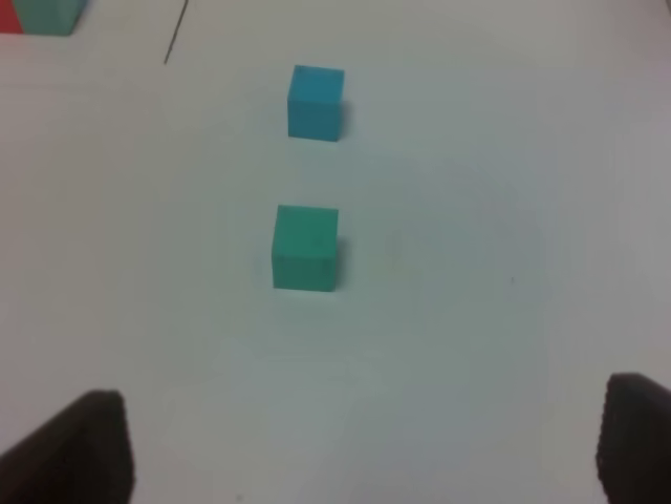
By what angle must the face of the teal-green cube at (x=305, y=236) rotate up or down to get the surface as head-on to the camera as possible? turn it down by 35°
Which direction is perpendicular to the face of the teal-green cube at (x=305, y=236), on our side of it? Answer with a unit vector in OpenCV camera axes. (0.04, -0.55, -0.83)
